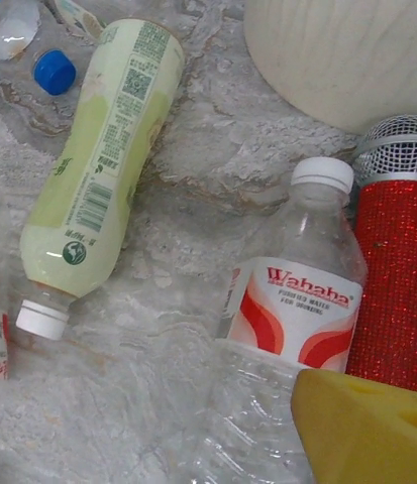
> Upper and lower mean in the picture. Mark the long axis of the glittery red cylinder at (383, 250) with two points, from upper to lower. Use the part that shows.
(382, 118) and (383, 384)
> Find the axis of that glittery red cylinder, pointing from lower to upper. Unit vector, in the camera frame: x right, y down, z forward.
[0.09, -0.96, 0.25]
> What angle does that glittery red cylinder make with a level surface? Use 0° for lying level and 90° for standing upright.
2°
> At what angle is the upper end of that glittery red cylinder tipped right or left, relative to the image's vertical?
0°
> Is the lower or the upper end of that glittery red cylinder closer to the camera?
the lower end
